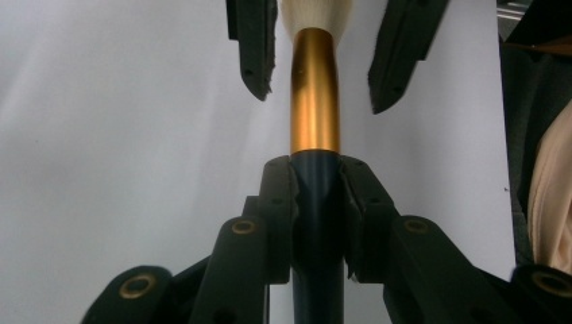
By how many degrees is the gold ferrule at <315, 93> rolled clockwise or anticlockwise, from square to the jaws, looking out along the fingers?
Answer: 0 degrees.
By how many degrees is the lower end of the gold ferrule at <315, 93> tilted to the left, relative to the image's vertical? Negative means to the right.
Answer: -2
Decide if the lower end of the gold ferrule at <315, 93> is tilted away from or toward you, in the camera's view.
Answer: Toward.
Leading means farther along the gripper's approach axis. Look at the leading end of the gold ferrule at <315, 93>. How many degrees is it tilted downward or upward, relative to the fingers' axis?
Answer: 56 degrees up.
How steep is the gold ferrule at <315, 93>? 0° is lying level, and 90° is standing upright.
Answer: 3 degrees.
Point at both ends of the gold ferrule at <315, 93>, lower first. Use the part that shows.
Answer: <317, 152> and <313, 28>
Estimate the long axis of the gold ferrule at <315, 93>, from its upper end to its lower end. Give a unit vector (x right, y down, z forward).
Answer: [0.00, 0.96, -0.28]
